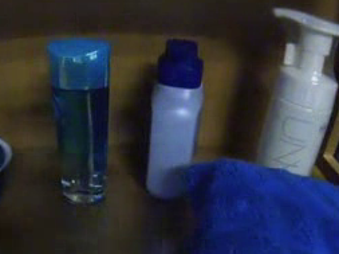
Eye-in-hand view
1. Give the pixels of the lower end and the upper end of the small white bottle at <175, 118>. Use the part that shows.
<163, 198> and <184, 39>
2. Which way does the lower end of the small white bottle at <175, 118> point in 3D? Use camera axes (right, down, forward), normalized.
[-0.12, 0.91, 0.41]
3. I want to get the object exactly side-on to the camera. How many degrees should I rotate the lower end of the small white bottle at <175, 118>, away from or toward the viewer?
Turn it 24 degrees toward the viewer
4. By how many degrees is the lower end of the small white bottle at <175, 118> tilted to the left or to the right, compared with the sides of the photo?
7 degrees left
